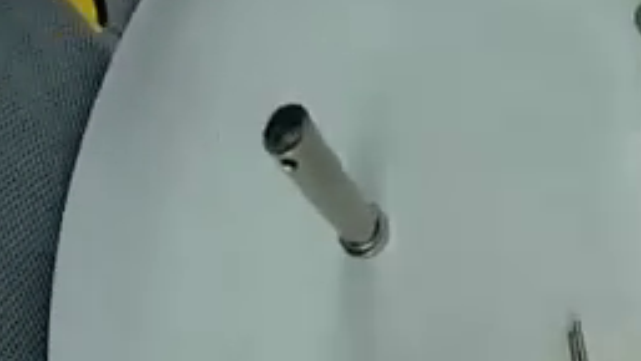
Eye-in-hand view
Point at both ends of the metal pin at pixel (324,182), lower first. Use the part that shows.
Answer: (380,250) and (274,111)
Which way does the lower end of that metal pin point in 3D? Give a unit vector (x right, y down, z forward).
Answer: x=0.39, y=0.46, z=0.80
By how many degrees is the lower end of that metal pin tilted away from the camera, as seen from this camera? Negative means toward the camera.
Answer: 55
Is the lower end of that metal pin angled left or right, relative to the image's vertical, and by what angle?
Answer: 37° right
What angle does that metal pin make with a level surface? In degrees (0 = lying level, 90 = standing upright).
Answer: 89°
